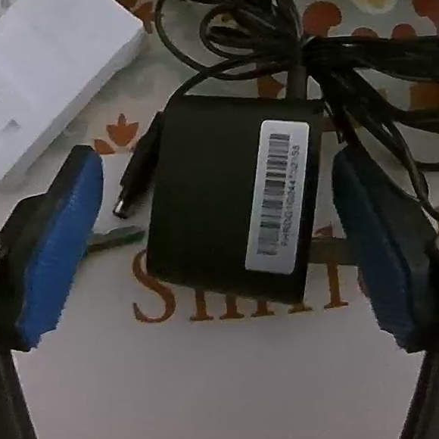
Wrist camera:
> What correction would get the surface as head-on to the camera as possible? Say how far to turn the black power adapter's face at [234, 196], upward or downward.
Turn it 1 degree up
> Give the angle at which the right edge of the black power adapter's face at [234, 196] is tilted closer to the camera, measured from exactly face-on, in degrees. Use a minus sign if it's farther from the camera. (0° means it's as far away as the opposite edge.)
10
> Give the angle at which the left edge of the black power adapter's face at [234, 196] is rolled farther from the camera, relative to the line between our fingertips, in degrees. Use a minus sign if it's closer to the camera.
13
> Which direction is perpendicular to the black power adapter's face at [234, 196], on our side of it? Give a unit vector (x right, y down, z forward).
x=-0.21, y=0.06, z=-0.98
